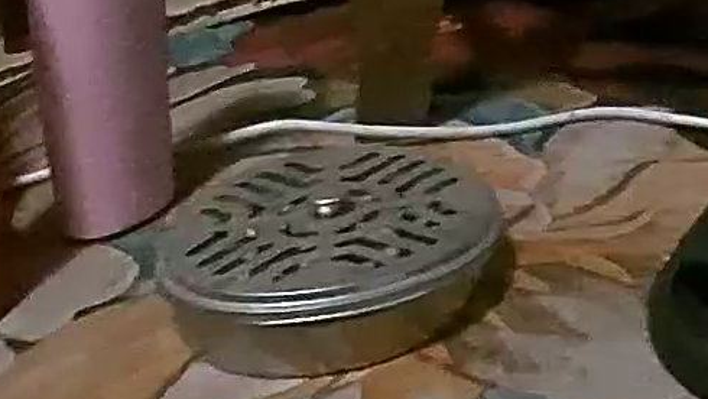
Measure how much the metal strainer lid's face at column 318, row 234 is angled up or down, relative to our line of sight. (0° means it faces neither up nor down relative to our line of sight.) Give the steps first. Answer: Normal (right, down, forward): [-0.04, -0.89, -0.46]
Result: Up by 60 deg
